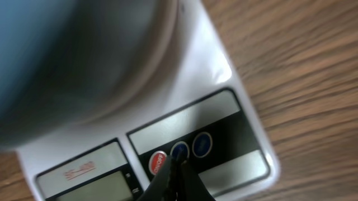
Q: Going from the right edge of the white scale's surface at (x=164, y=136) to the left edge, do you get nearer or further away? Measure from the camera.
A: Further away.
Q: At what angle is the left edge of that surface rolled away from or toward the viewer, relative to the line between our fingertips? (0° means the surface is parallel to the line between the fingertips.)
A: Away by 8 deg.
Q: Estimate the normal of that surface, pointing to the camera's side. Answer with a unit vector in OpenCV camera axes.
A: x=-0.14, y=0.05, z=-0.99
